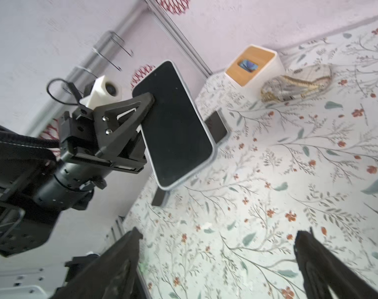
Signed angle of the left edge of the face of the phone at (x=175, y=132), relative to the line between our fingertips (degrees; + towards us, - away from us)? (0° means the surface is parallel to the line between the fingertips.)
-22
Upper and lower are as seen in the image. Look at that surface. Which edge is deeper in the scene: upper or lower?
The upper edge.
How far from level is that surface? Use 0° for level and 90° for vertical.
27 degrees.
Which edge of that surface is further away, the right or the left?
The left edge.
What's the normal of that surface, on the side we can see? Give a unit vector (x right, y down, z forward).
x=-0.52, y=-0.25, z=-0.82
